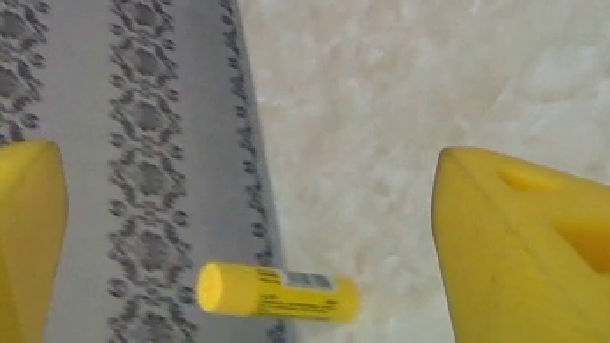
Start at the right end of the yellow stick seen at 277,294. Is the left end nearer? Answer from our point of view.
Yes.
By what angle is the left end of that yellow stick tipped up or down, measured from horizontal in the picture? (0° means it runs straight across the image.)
Up by 6 deg.
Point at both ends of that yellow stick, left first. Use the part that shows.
197,285 and 359,303
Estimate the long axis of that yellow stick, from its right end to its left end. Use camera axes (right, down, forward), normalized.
[-0.78, -0.15, -0.60]
